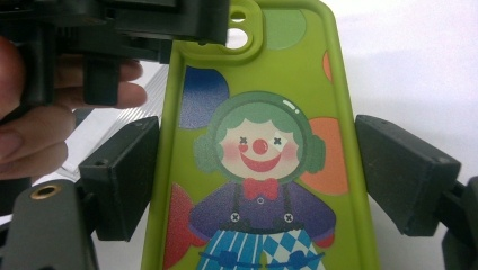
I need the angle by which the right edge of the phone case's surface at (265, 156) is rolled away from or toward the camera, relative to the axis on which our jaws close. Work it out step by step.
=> Normal (right, down, forward): x=-0.02, y=-0.38, z=-0.93
Line between the fingertips: x=1.00, y=0.01, z=0.01
Result: 1° toward the camera.
